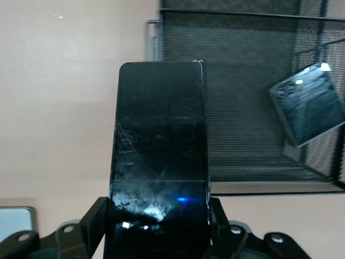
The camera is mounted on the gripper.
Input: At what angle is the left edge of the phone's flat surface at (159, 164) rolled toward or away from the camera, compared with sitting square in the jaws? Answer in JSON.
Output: {"direction": "away", "degrees": 3}
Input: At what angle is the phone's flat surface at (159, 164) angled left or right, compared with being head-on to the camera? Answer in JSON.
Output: {"direction": "left", "degrees": 7}
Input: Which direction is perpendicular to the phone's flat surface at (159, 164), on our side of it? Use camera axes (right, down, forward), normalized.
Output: [-0.06, -0.29, -0.96]
